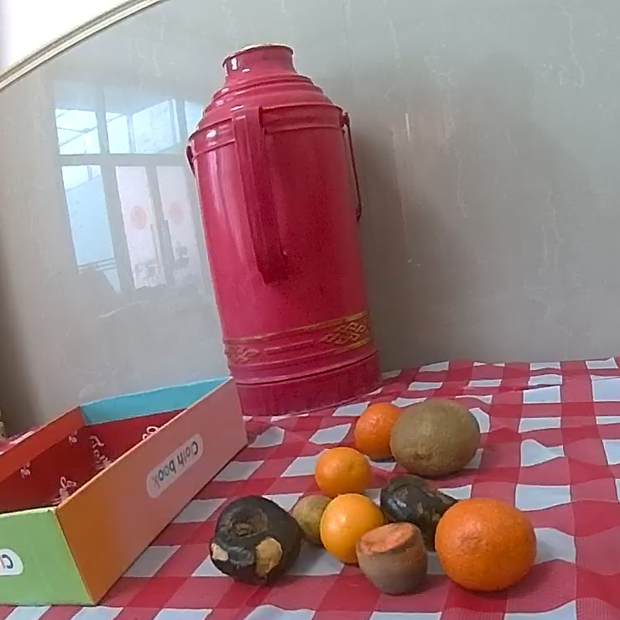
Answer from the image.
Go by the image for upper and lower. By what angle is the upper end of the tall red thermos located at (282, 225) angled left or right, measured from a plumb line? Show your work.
Ends: upper (261, 44); lower (311, 410)
Axis, lower to upper (right, down, forward): [-0.16, -0.98, -0.12]
Up: [-0.19, -0.98, -0.10]
Result: 1 degree right
